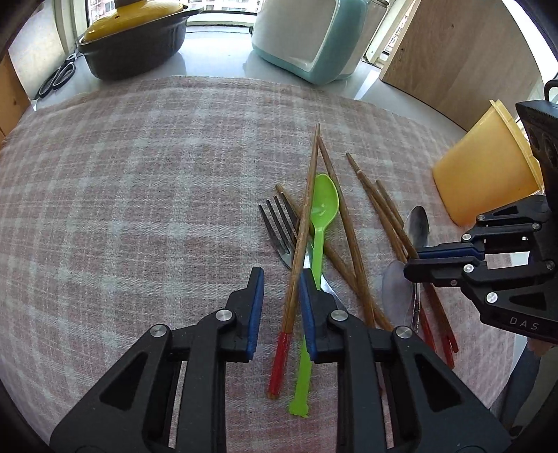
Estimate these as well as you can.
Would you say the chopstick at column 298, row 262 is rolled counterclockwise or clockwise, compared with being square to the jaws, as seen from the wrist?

clockwise

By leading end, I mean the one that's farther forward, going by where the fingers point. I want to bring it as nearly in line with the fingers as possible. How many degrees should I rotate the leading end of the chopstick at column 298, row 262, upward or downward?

turn it 48° downward

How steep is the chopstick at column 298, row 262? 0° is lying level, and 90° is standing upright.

2°

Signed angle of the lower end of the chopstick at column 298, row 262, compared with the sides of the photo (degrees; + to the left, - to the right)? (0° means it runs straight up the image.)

9

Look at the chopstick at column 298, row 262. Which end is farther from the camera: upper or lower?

the upper end

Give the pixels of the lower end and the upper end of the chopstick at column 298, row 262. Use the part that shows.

column 272, row 398 and column 317, row 123

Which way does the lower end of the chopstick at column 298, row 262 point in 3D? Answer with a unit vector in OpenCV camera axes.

x=-0.18, y=0.89, z=-0.42

